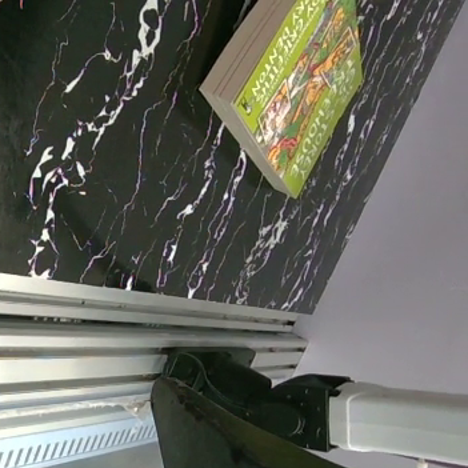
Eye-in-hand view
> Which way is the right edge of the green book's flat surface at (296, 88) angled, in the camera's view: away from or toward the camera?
away from the camera
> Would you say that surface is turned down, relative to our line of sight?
yes
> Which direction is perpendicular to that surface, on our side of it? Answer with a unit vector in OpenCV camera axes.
(0.83, 0.41, -0.39)
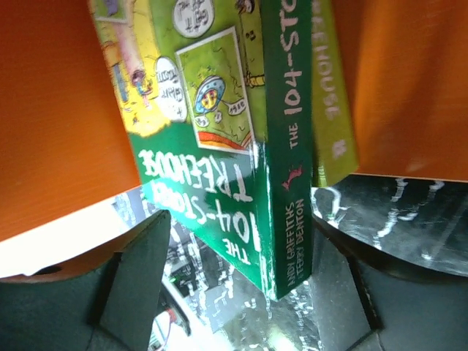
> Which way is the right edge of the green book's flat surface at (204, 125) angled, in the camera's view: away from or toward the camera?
toward the camera
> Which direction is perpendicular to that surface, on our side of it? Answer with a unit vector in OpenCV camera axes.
(-0.76, 0.33, -0.55)
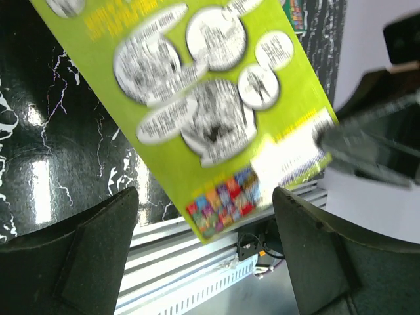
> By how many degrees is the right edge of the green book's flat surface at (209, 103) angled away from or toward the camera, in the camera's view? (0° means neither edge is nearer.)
13° away from the camera
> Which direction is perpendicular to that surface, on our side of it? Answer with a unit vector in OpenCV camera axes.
(0.24, 0.12, -0.96)
